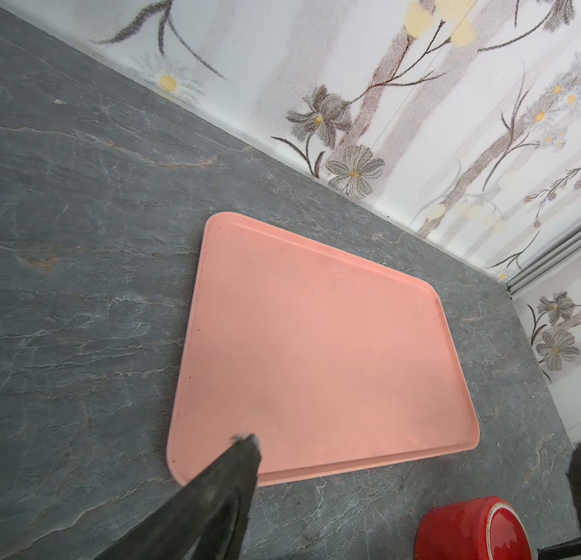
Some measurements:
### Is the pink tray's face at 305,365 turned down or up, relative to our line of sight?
up

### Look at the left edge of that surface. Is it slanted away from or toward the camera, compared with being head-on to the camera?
toward the camera

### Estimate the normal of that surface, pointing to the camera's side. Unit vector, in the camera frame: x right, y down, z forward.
x=0.43, y=-0.53, z=-0.73

